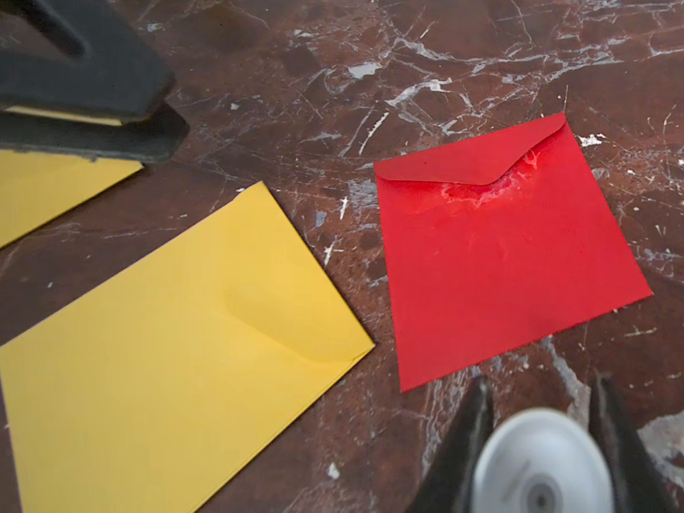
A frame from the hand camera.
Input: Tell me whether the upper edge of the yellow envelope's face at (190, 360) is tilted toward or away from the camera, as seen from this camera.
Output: away from the camera
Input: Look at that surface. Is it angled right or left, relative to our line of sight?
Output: left
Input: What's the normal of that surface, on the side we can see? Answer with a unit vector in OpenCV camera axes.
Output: x=-0.39, y=-0.44, z=-0.81
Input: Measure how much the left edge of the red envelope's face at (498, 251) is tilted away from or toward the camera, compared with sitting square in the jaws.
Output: toward the camera by 1°
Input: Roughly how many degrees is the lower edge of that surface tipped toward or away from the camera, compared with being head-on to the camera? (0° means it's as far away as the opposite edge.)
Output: toward the camera by 24°
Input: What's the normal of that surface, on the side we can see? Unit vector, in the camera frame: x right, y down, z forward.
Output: x=-0.38, y=-0.42, z=-0.83
